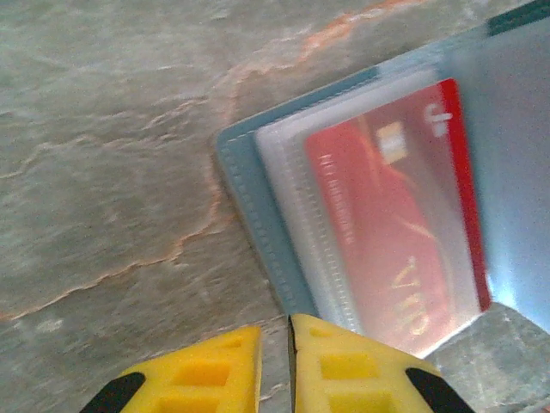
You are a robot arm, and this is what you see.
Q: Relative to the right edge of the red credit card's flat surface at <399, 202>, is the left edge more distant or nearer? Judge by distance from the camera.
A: nearer
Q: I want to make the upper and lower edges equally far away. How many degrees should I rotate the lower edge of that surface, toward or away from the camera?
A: turn it 10° toward the camera
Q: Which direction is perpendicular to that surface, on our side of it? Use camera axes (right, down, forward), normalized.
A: x=0.25, y=0.15, z=-0.96
